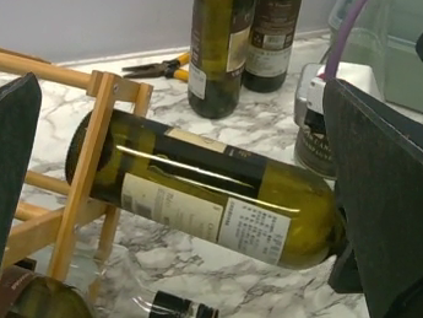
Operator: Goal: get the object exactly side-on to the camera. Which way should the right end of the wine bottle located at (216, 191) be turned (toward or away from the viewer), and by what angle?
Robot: turn it 6° away from the viewer
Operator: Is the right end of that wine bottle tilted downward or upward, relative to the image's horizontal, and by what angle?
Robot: 21° down
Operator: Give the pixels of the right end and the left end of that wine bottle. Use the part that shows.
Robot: (343, 240) and (98, 145)
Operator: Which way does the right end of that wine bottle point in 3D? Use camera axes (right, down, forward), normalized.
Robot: (0.93, 0.34, -0.13)
